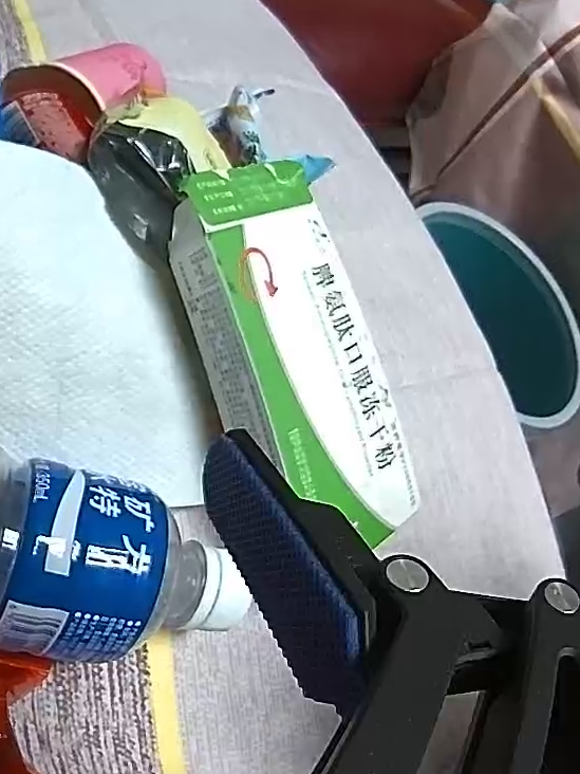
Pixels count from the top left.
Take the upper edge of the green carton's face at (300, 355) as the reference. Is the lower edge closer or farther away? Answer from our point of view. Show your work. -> Normal (right, down, forward): x=0.67, y=-0.18, z=-0.72
Result: closer
